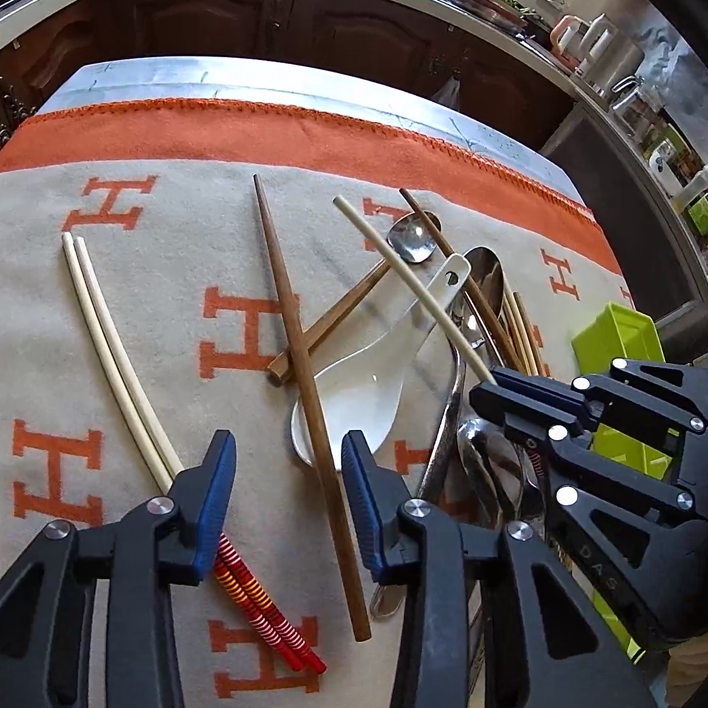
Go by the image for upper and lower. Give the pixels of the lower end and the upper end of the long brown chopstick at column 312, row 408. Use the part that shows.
column 364, row 640 and column 254, row 174
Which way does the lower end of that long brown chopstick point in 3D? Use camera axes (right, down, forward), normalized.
x=0.27, y=0.91, z=-0.32
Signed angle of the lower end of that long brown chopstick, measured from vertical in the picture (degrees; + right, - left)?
13
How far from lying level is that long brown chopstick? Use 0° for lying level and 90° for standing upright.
3°
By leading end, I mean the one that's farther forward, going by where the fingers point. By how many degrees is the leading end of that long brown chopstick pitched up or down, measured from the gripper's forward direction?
up by 52°
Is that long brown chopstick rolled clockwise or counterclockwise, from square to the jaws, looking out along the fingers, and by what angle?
counterclockwise by 15°
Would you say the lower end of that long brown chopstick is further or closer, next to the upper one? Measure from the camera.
closer
